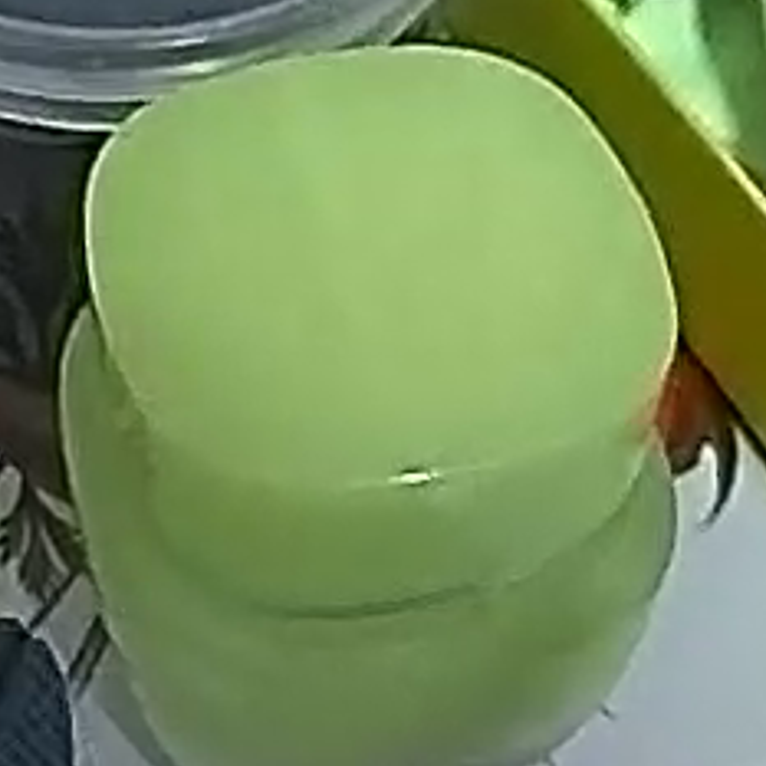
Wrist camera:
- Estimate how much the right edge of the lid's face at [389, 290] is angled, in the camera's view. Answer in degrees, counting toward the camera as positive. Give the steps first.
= Normal (right, down, forward): [0.06, -0.57, -0.82]
Result: -5
